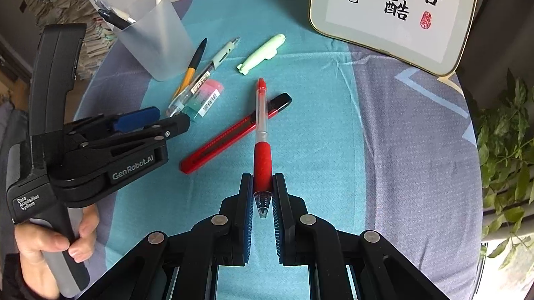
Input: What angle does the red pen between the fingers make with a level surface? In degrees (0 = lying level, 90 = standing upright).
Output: 23 deg
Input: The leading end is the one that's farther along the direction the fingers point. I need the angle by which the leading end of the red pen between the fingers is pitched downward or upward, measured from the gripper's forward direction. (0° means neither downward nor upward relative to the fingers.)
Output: Up by 26 deg
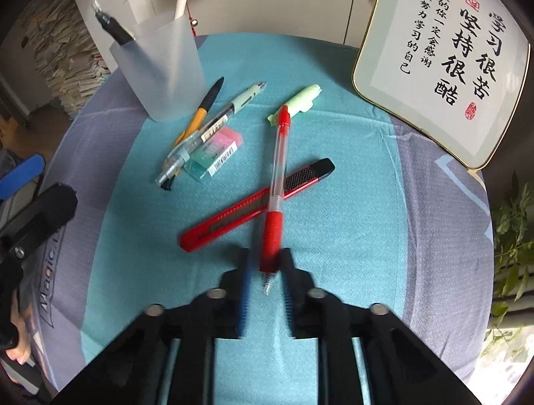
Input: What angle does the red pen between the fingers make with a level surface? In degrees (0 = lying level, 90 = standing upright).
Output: 0 deg
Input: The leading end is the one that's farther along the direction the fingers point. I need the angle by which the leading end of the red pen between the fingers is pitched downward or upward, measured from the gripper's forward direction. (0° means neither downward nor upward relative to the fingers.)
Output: Up by 54 deg
